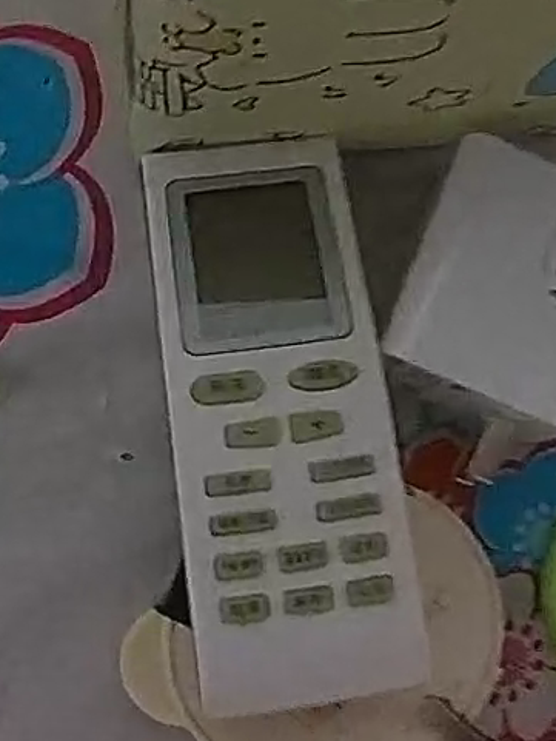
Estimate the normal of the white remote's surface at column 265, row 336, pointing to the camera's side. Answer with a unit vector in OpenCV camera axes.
[0.08, -0.27, -0.96]
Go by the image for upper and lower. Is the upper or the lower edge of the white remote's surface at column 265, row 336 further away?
the upper edge
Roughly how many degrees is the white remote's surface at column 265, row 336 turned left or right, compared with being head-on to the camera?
right by 4 degrees
